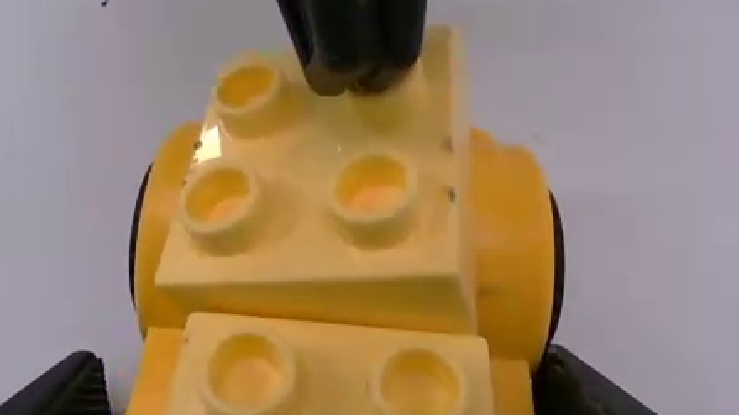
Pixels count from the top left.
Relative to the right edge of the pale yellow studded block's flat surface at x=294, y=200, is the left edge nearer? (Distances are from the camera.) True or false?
false
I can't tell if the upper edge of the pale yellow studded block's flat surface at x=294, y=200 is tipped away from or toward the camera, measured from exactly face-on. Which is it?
away from the camera
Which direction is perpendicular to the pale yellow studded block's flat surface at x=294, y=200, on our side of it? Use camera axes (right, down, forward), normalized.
x=-0.07, y=-0.49, z=-0.87
